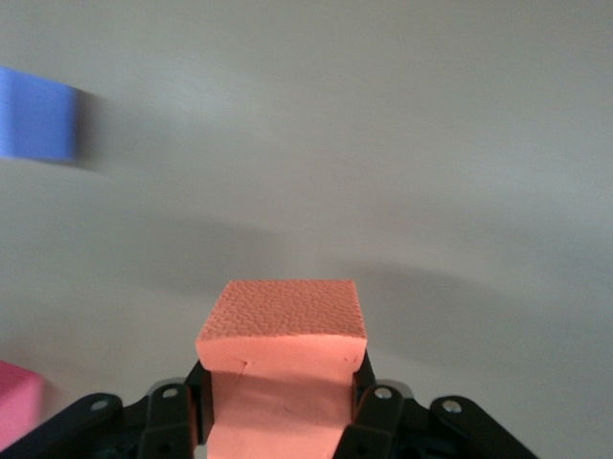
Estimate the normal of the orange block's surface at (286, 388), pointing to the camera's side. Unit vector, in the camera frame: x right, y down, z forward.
x=0.02, y=0.23, z=-0.97
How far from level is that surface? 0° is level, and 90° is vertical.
10°
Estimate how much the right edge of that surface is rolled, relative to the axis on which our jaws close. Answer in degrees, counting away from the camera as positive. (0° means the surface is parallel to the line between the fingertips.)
2
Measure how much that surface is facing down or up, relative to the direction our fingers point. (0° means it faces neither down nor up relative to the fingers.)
9° down
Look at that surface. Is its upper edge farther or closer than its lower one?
Closer
